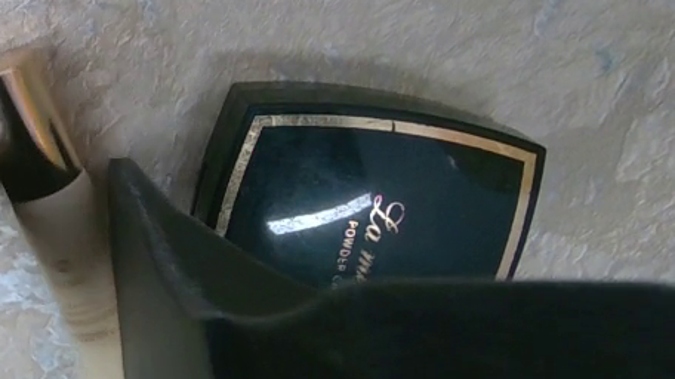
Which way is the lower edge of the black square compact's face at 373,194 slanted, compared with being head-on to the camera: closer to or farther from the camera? farther from the camera
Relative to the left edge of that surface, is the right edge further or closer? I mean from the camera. further
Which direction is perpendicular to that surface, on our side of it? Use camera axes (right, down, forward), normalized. [0.32, 0.36, -0.88]
